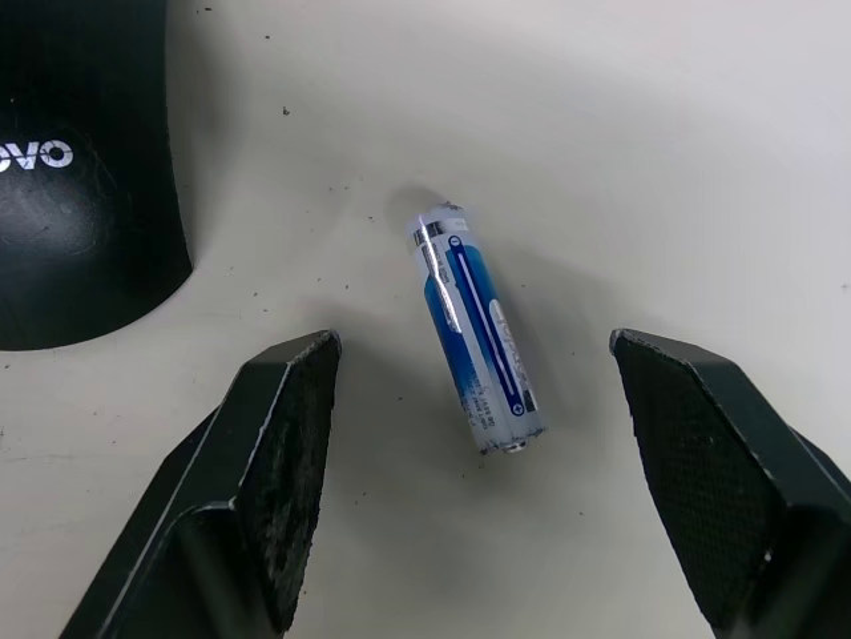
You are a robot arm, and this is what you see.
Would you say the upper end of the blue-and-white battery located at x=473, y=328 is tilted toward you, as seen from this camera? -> No.
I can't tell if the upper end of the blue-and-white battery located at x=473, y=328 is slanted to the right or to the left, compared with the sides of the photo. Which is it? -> Left.
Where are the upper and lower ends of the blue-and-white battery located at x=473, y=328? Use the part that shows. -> x=433, y=208 and x=513, y=452
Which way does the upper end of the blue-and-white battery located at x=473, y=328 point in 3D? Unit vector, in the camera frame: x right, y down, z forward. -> (-0.28, -0.92, 0.25)
